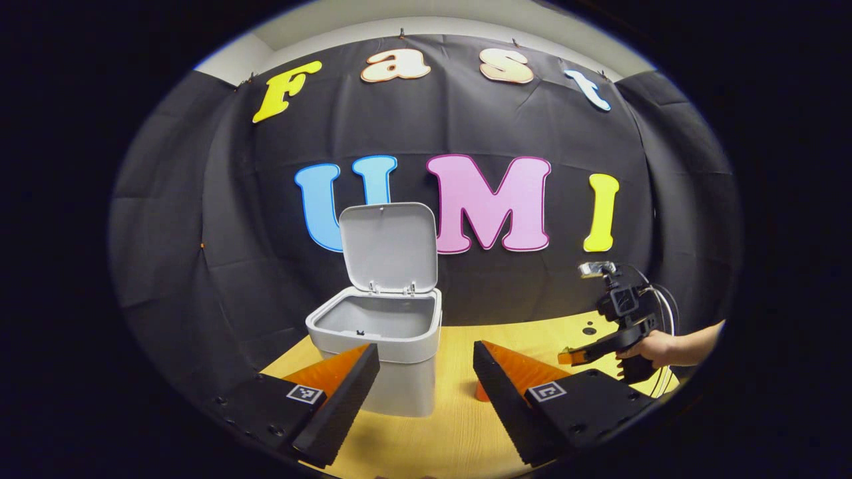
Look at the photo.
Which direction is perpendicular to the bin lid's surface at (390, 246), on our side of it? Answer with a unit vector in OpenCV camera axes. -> x=-0.09, y=0.26, z=-0.96
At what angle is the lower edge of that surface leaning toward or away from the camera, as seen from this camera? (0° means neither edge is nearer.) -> Away by 18 degrees
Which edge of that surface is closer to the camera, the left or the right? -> Right
